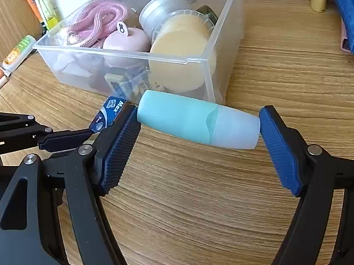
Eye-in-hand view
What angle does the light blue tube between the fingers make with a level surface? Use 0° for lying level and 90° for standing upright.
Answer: 20°
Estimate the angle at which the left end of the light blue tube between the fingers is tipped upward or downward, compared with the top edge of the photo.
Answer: 14° upward
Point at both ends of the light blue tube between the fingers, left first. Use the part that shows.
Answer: (x=138, y=104) and (x=259, y=135)
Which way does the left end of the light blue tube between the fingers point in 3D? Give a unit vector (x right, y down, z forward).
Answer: (-0.96, -0.27, 0.04)
